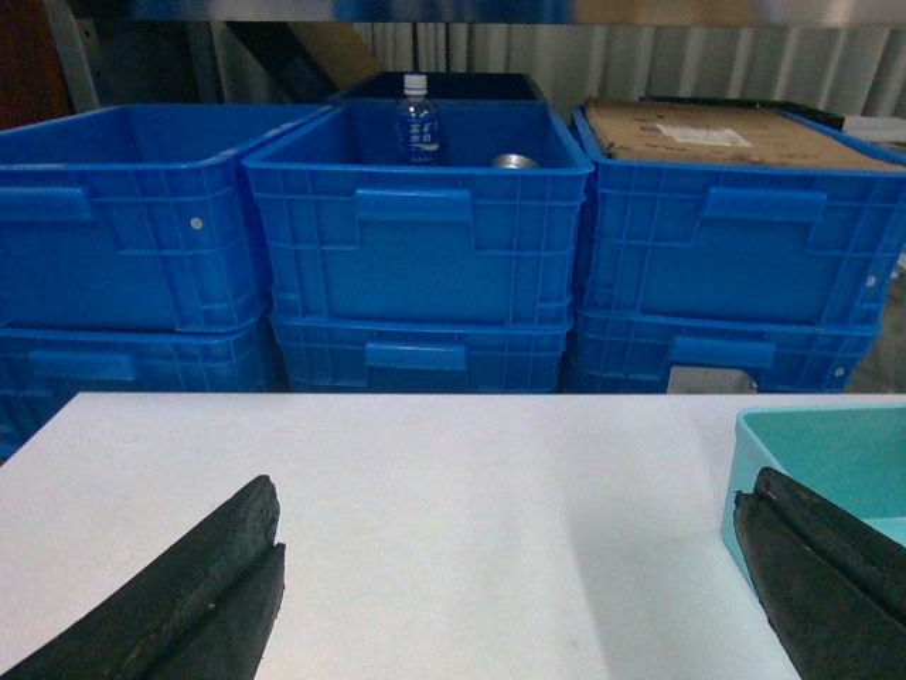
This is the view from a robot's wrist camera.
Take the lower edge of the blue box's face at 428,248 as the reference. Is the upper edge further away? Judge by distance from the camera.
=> no
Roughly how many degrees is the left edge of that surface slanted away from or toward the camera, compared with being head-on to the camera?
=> away by 6°
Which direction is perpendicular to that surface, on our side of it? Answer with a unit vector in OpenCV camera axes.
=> x=-0.06, y=0.53, z=-0.84
